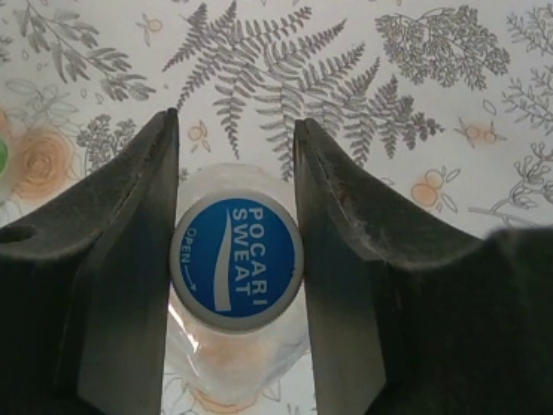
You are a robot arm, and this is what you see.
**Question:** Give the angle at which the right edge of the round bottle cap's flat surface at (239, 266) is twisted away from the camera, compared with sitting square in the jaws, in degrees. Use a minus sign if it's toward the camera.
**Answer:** 1

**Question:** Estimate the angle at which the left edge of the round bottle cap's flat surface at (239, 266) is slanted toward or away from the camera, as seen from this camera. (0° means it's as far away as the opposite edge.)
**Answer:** 1° toward the camera

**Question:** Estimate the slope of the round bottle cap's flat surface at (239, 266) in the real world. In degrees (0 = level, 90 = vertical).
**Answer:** 7°

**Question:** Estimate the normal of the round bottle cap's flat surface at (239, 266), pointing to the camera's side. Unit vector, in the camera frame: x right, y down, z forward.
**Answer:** x=0.07, y=-0.22, z=-0.97

